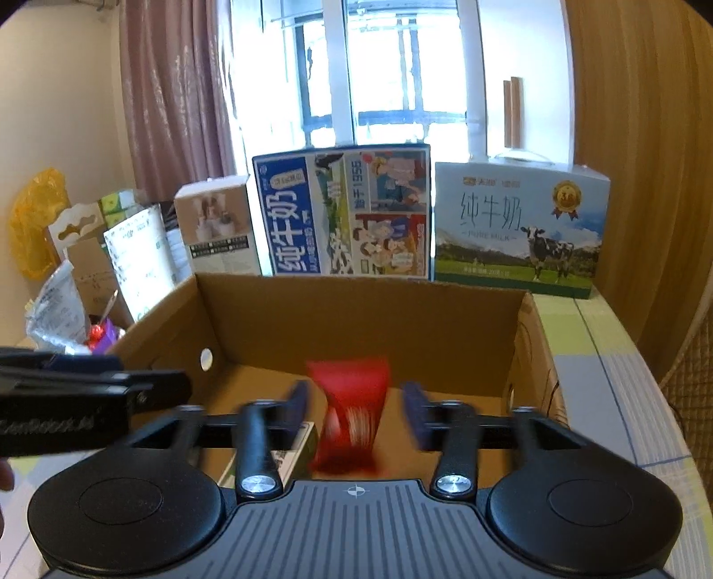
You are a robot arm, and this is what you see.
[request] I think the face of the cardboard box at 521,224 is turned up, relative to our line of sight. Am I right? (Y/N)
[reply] N
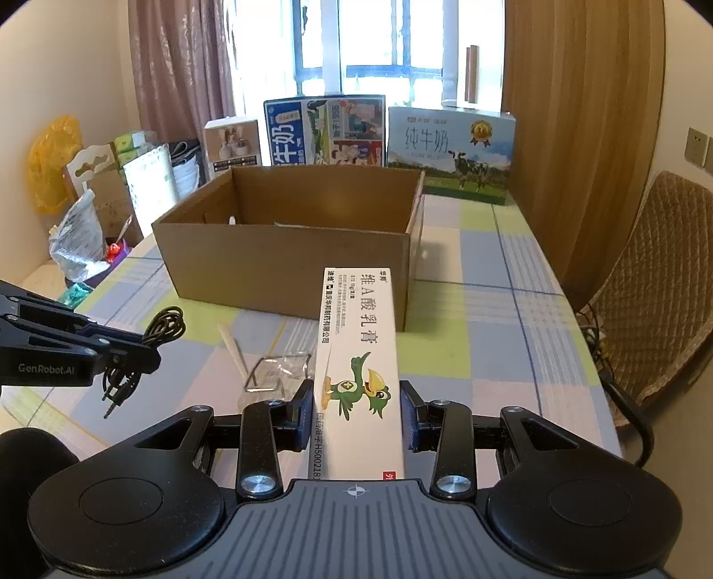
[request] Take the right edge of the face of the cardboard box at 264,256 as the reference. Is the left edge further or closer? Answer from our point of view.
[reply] Further.
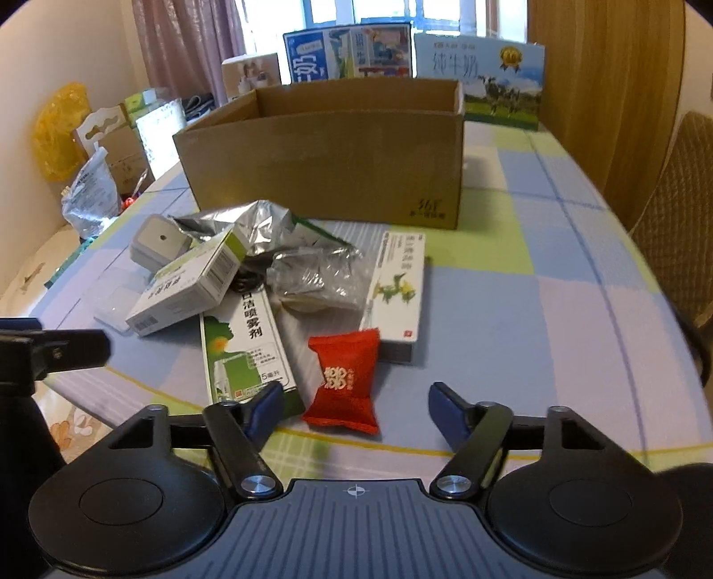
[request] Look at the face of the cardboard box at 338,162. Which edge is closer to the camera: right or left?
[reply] The right edge.
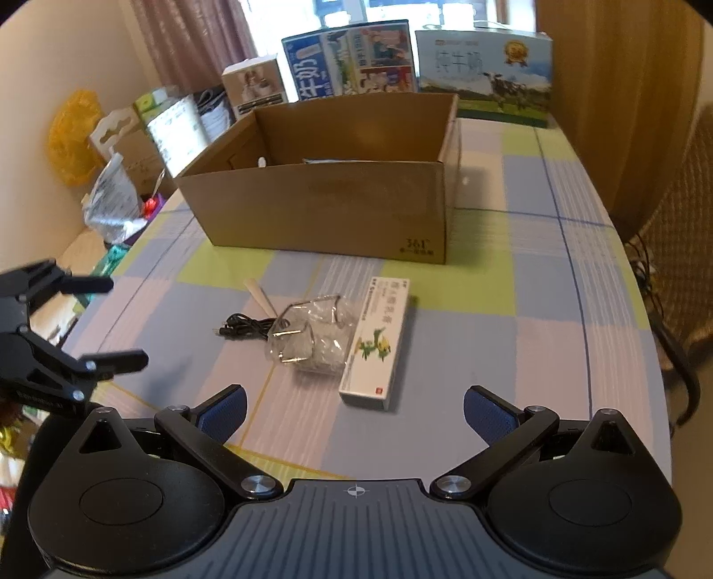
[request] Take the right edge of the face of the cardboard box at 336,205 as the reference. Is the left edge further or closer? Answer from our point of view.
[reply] Further.
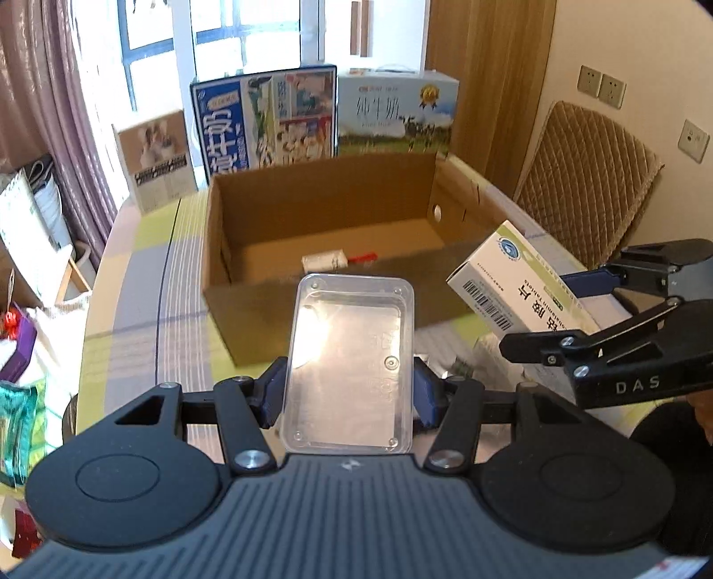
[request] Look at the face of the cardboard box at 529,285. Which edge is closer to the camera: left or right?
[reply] The left edge.
